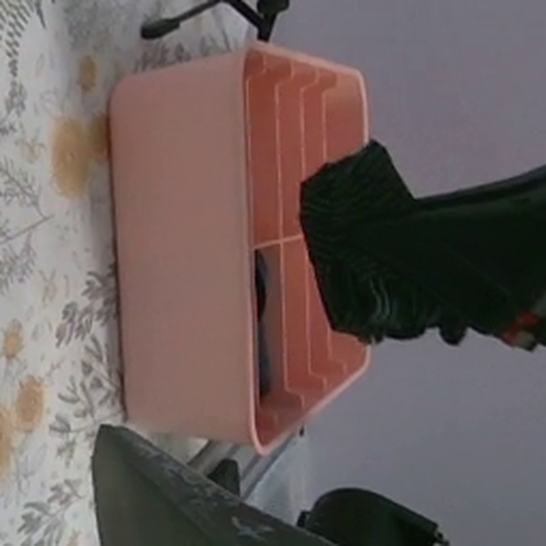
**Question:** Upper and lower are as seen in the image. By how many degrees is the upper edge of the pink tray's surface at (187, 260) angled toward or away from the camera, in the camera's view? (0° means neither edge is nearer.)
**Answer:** toward the camera by 6°

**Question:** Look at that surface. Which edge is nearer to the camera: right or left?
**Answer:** the right edge

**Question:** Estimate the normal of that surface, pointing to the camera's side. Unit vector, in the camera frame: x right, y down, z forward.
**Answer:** x=-0.39, y=0.10, z=-0.91

